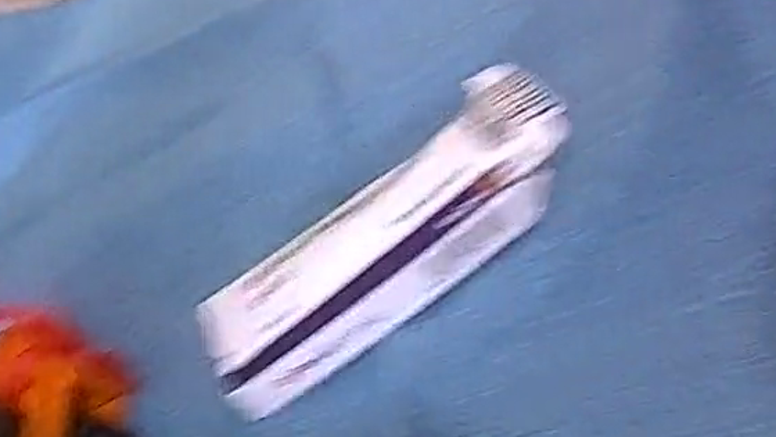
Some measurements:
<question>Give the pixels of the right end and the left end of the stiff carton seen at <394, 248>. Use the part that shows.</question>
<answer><566, 105> and <213, 385></answer>
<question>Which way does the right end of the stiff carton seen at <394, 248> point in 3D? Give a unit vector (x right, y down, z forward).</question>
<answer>(0.79, -0.61, -0.03)</answer>
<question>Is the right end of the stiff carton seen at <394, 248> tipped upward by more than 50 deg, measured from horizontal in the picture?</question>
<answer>Nope.</answer>
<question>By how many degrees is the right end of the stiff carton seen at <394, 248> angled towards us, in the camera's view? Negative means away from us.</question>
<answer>3</answer>
